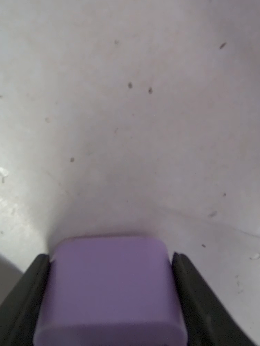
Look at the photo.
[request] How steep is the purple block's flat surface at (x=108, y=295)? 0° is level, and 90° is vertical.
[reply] 80 degrees
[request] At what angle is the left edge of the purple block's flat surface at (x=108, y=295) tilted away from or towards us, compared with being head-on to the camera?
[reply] 1 degree towards
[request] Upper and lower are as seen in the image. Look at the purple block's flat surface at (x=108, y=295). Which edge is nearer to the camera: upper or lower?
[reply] lower
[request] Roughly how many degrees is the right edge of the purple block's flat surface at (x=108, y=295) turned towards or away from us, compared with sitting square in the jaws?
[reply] 3 degrees away
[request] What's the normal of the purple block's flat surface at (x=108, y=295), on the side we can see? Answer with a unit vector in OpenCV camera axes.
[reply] x=0.08, y=-0.75, z=-0.65
